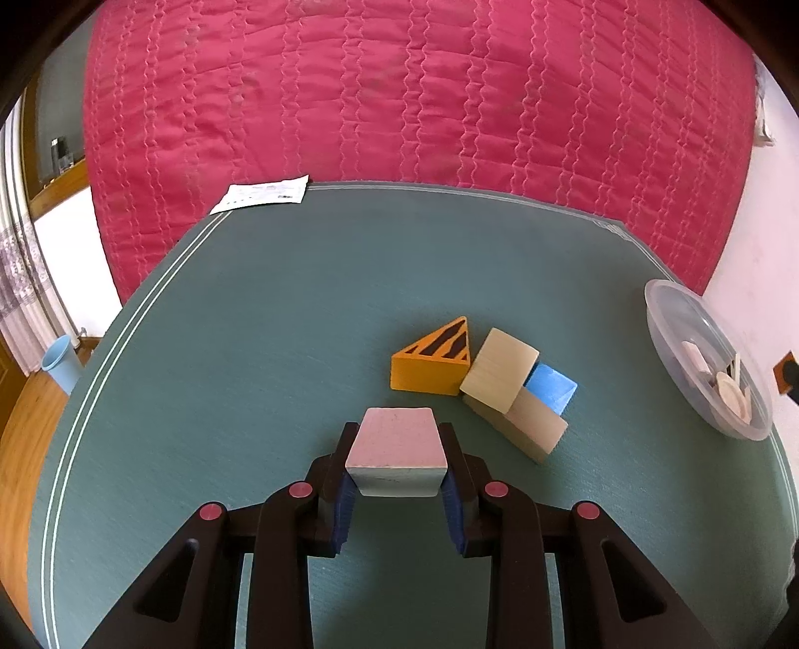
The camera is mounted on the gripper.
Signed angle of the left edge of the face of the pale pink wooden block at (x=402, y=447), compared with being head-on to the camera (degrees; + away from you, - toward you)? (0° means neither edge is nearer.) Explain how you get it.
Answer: Normal (right, down, forward): (0.03, -0.98, -0.18)
Result: -3
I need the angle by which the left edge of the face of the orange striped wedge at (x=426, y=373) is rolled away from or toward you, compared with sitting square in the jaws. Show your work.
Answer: Normal (right, down, forward): (-0.10, 0.64, -0.76)
Line between the fingertips: (1.00, 0.01, 0.01)
Result: away by 5 deg
